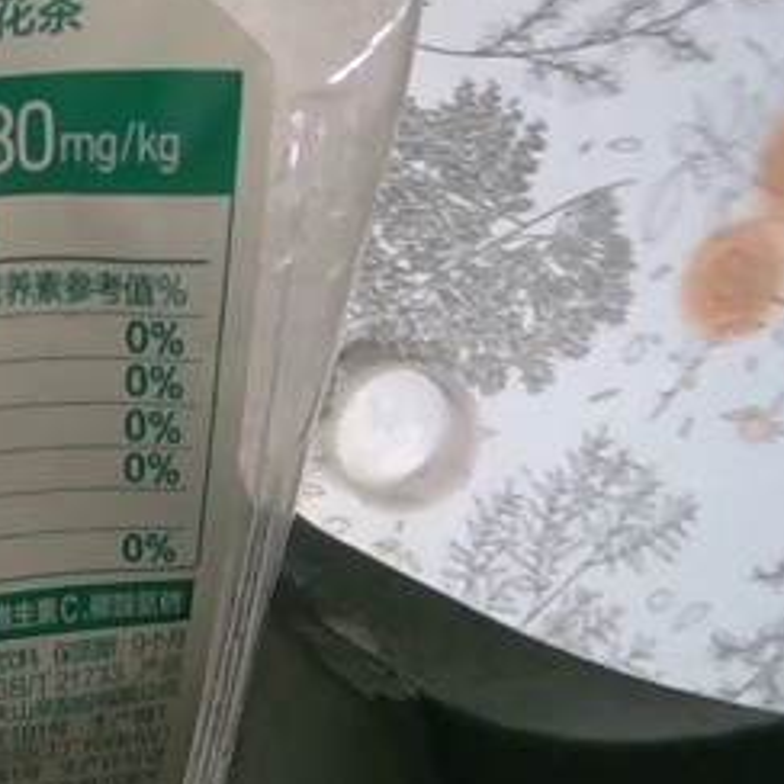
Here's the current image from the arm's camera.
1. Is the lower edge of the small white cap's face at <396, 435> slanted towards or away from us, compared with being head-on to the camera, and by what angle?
15° away
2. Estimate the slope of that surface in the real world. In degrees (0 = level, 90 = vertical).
0°
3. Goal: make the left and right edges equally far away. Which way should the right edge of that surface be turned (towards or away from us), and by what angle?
turn it 25° towards us
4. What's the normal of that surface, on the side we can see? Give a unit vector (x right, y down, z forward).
x=0.41, y=0.20, z=-0.89
